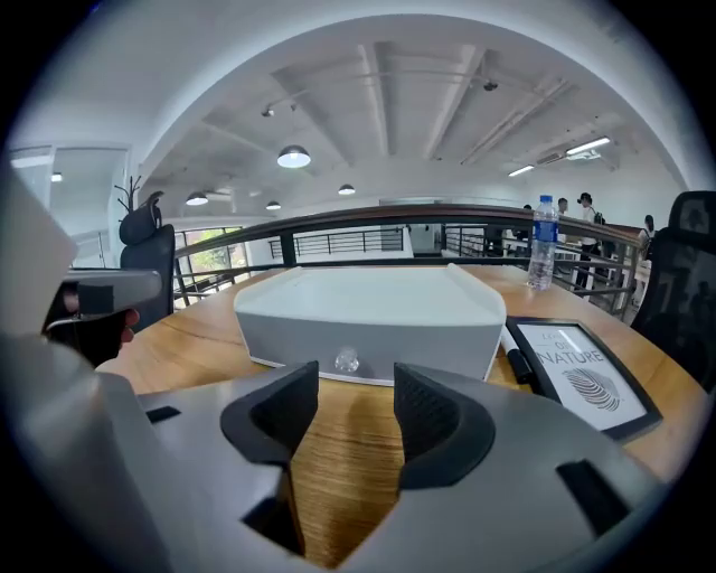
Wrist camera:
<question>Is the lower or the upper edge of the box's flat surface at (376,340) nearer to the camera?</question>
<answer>upper</answer>
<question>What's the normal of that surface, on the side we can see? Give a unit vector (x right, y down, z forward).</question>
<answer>[-0.19, 0.31, -0.93]</answer>
